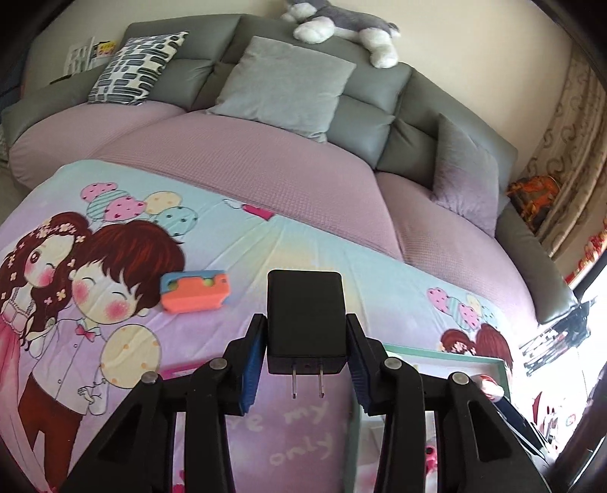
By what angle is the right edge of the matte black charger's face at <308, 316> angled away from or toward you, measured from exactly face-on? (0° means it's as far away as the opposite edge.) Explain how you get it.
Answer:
Normal (right, down, forward): (0.11, -0.67, -0.73)
Result: 8 degrees away from me
